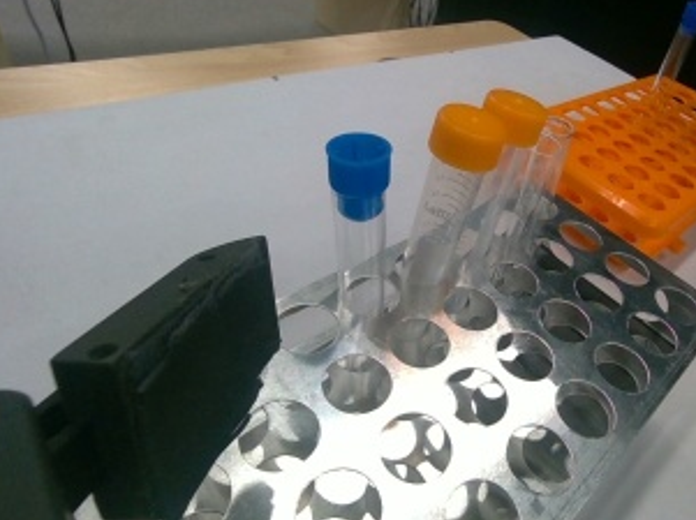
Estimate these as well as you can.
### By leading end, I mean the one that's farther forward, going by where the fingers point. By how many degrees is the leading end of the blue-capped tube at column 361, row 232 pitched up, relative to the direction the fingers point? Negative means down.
-59

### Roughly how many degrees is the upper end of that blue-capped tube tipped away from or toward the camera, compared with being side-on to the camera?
Toward by 50 deg.

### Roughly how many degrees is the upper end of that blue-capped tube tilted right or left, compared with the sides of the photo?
Left by 2 deg.

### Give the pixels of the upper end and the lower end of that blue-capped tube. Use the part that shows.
column 357, row 132 and column 364, row 331

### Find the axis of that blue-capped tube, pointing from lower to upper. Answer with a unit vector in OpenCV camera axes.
x=-0.04, y=-0.64, z=-0.77

